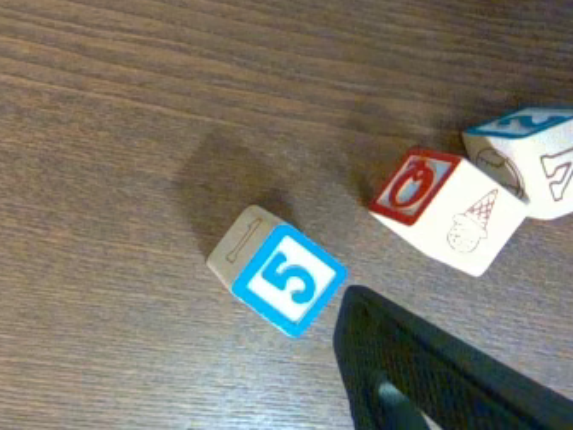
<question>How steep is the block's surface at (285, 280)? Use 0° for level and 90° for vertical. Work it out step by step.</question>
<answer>Normal (right, down, forward): [0.36, 0.20, -0.91]
Up: [0.38, 0.20, -0.90]
Result: 1 deg</answer>
